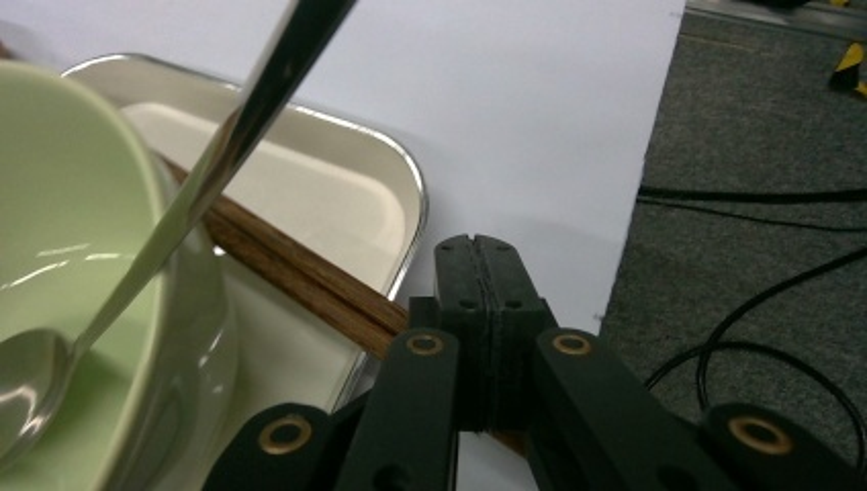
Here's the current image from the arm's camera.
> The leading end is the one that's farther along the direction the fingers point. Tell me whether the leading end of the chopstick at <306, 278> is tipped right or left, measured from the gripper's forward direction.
left
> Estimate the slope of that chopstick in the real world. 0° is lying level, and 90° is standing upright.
0°
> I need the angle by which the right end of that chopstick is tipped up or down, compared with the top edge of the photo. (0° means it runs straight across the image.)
down by 34°
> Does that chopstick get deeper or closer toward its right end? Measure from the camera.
closer
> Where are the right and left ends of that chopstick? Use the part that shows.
<397, 338> and <207, 212>
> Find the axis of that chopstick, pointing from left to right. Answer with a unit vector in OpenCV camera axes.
[0.84, 0.48, -0.26]
